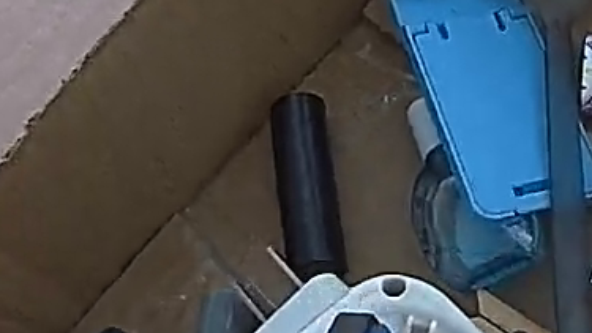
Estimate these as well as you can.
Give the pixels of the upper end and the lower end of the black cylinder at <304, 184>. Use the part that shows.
<294, 90> and <315, 278>
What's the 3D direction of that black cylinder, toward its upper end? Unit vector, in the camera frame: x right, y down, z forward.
(-0.09, -0.90, 0.42)
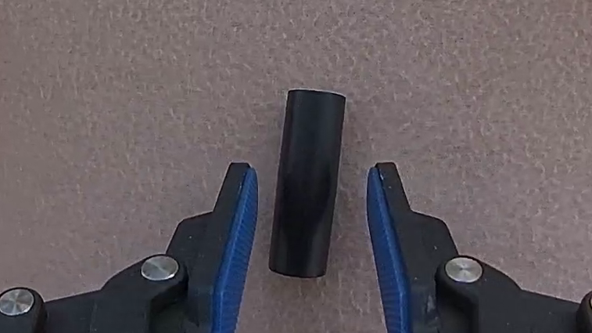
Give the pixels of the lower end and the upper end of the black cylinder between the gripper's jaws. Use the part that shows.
<300, 277> and <313, 90>
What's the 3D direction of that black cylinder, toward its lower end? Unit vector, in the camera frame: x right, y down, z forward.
(-0.07, 1.00, 0.05)
